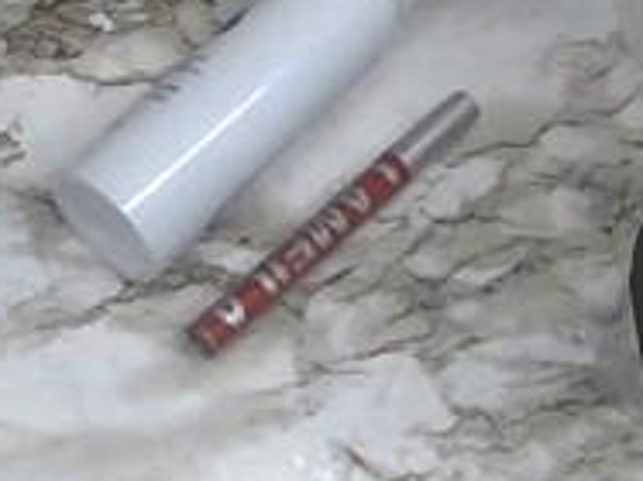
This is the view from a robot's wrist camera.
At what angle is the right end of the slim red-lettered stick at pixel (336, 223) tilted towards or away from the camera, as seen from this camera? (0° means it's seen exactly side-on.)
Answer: away from the camera by 27°
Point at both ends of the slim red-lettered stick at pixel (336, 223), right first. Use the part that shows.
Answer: (474, 99) and (196, 348)
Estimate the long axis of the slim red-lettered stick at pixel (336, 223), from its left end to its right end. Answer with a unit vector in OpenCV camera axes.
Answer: [0.67, -0.60, 0.44]
